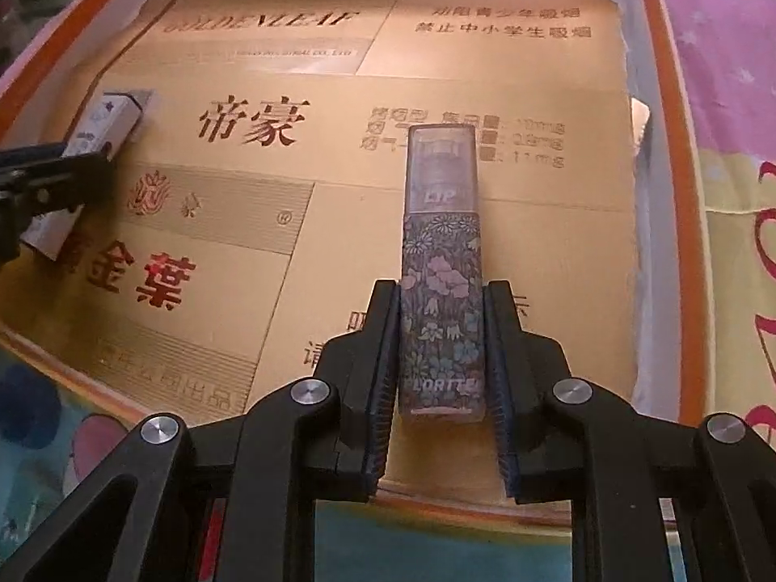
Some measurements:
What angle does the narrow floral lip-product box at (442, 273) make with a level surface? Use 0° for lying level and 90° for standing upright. 0 degrees.
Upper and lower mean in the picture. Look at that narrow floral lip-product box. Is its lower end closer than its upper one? Yes.
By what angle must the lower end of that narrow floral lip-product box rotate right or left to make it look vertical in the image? 0 degrees.
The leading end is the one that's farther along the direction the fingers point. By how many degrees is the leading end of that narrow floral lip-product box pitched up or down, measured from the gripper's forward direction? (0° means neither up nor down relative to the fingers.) 37 degrees up.
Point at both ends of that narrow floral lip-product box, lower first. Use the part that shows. (442, 422) and (442, 123)
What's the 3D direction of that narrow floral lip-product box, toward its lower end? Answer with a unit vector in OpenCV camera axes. (-0.05, 0.91, -0.40)
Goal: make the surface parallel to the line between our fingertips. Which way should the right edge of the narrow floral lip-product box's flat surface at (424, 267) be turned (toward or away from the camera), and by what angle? Turn it 3 degrees away from the camera.
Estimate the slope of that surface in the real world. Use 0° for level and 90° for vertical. 1 degree.
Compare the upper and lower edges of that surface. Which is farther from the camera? Upper.
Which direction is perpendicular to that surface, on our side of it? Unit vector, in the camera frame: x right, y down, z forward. (-0.15, -0.41, -0.90)
